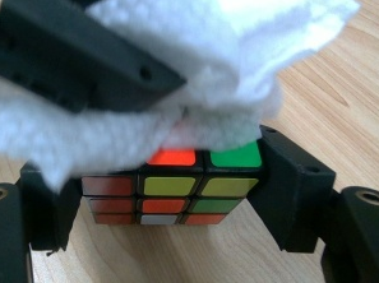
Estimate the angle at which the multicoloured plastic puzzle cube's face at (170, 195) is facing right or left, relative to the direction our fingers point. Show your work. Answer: Normal (right, down, forward): [0.10, 0.85, -0.52]
Fingers: [-0.19, -0.33, 0.92]
Result: 0 deg
